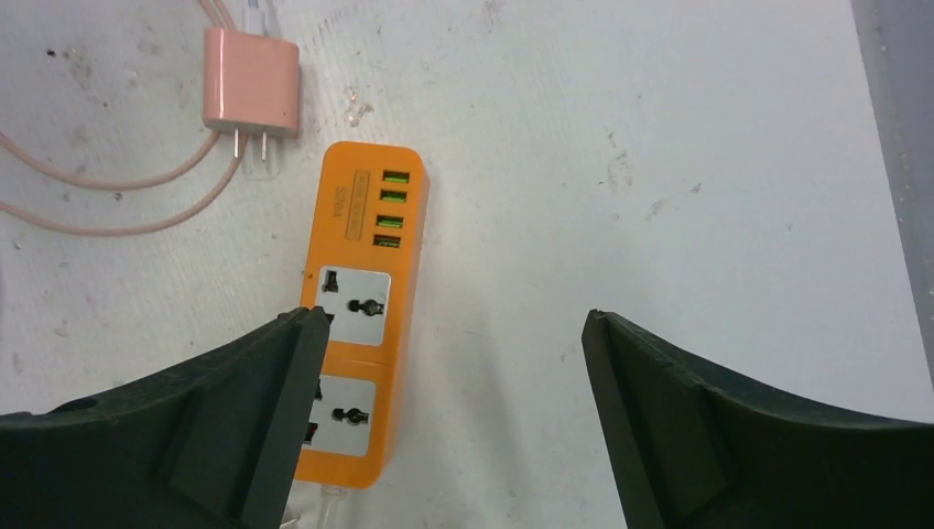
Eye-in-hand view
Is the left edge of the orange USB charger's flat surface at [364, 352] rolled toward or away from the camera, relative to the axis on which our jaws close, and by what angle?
Toward by 11 degrees.
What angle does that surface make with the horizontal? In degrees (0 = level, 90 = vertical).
5 degrees.
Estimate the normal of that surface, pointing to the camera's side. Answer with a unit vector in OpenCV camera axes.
[0.21, -0.07, -0.98]
